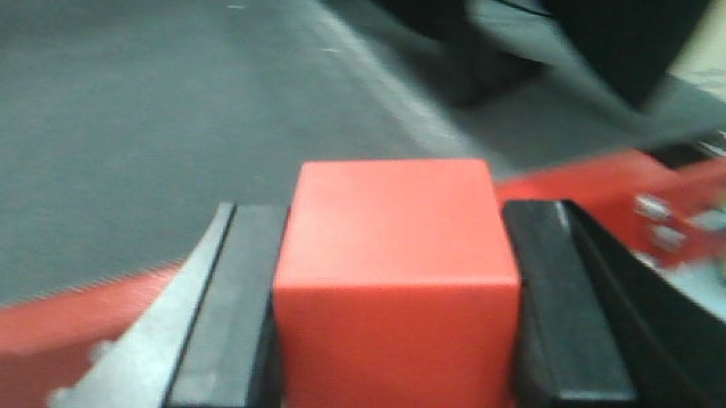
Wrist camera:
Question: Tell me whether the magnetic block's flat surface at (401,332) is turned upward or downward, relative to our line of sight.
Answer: Down

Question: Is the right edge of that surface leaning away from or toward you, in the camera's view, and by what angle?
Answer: 0 deg

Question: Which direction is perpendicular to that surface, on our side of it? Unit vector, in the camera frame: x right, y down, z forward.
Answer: (-0.06, 0.47, -0.88)

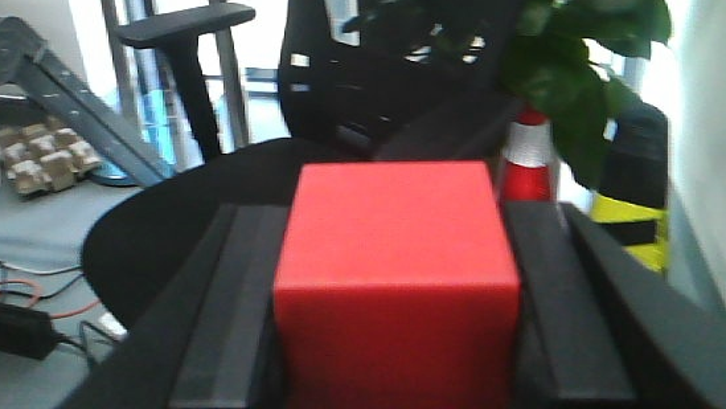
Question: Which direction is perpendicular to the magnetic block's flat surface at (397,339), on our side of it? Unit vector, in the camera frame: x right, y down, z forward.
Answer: (-0.03, 0.56, -0.83)

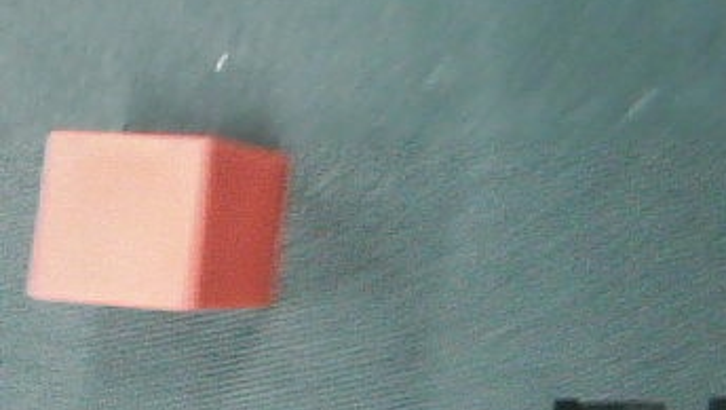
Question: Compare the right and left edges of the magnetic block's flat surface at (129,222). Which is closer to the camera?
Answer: Right

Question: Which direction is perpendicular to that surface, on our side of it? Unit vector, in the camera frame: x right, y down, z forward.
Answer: (-0.36, -0.09, -0.93)

